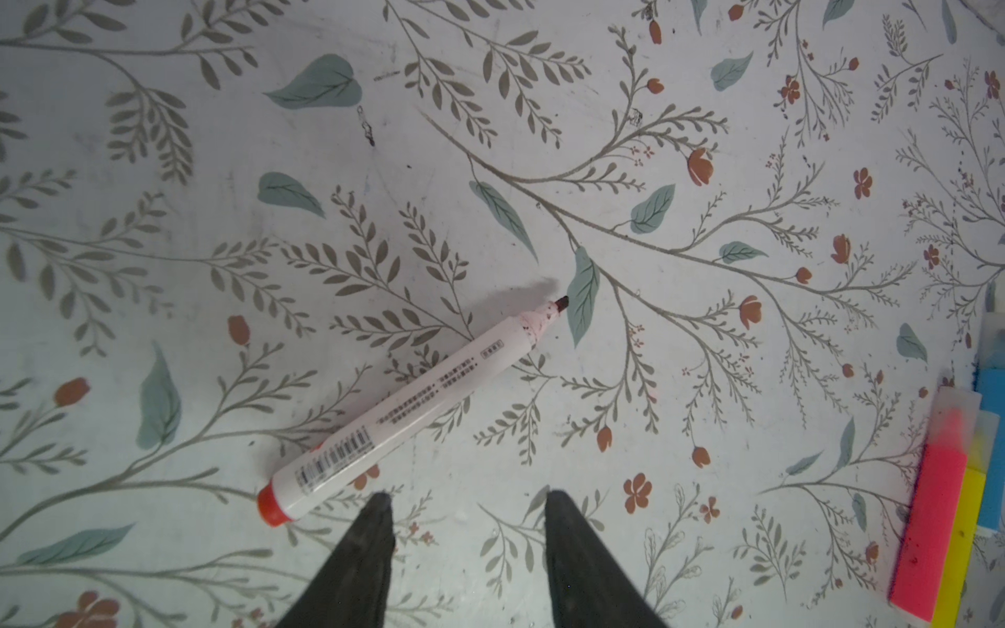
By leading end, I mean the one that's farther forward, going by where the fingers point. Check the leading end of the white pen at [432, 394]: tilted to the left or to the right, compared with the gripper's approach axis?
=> Right
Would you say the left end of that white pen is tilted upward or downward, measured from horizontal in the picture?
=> Down
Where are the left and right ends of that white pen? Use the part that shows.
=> [259, 514] and [570, 298]
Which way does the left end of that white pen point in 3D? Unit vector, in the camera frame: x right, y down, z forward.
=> x=-0.81, y=0.51, z=-0.28
